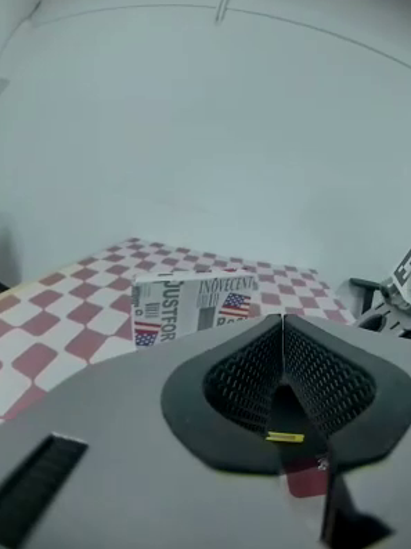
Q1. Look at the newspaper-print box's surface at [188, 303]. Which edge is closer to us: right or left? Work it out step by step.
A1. Normal (right, down, forward): (0.37, 0.44, -0.82)
Result: The left edge

